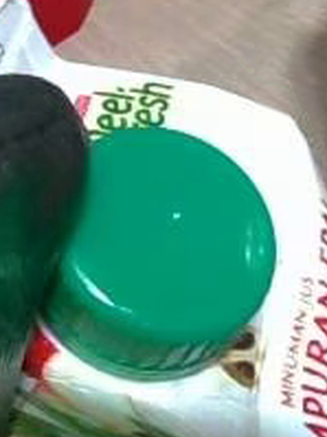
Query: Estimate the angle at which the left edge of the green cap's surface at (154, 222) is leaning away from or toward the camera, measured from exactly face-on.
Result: 6° toward
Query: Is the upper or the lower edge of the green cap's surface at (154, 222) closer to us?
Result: lower
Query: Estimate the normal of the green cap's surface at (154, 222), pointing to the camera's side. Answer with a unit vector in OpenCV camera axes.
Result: (0.10, -0.57, -0.81)
